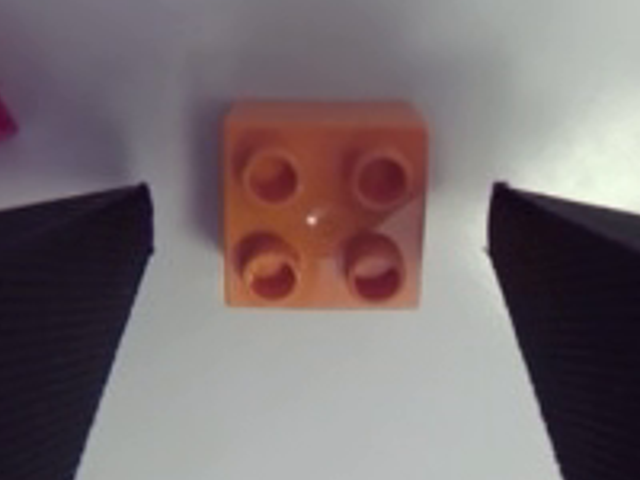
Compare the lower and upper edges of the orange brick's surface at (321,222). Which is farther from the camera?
lower
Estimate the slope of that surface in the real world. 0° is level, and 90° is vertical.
3°
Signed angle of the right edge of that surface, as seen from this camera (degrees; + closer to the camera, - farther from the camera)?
-1
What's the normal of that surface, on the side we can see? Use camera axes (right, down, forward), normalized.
[0.02, 0.32, -0.95]
